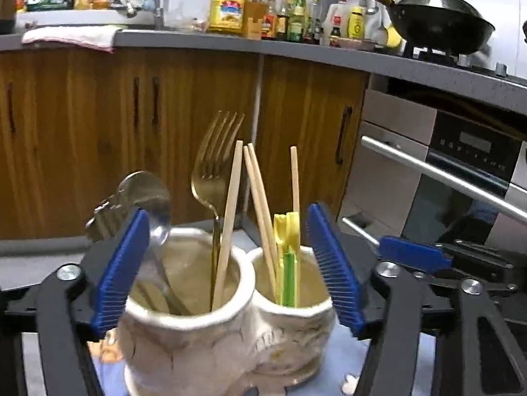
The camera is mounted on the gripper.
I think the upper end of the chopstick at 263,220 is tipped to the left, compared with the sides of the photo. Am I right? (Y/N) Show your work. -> Ends: upper 249,144; lower 277,296
Result: Y
